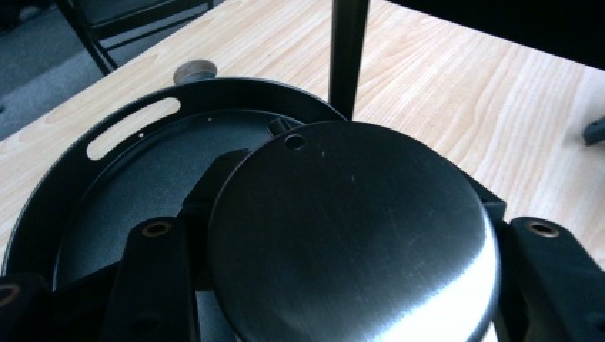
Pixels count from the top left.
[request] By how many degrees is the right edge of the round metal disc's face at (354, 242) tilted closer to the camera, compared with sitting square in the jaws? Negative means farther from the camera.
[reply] 3
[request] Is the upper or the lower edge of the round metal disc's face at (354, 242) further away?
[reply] Upper.
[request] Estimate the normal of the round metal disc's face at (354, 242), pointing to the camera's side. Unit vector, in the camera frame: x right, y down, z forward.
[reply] x=-0.06, y=-0.60, z=-0.80
